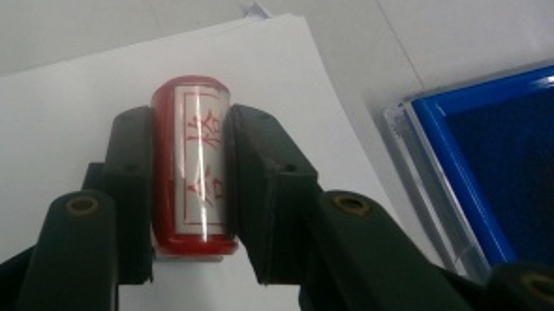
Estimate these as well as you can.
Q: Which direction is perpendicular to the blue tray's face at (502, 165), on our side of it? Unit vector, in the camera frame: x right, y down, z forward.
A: [0.34, -0.23, -0.91]
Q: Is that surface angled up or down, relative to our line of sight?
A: Up.
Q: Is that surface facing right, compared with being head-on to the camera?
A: Yep.
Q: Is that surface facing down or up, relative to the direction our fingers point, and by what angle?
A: Up by 36°.
